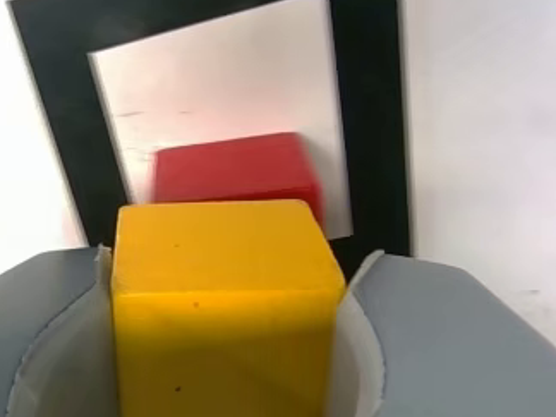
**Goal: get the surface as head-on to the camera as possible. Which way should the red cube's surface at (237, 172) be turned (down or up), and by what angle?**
turn it 66° down

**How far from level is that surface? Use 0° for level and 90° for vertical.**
87°

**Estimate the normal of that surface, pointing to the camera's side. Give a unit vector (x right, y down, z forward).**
x=-0.03, y=-0.89, z=-0.46

